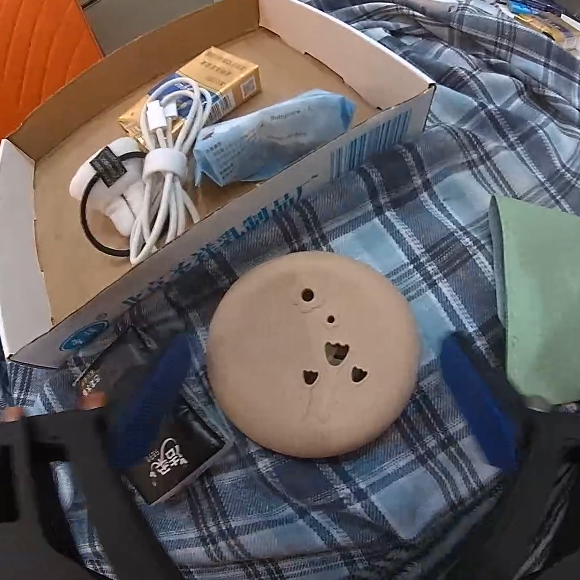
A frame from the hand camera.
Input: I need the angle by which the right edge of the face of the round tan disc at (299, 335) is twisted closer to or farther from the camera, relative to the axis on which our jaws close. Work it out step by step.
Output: Normal (right, down, forward): [-0.14, -0.30, -0.94]
Line between the fingertips: [1.00, 0.01, -0.05]
Result: 5 deg closer
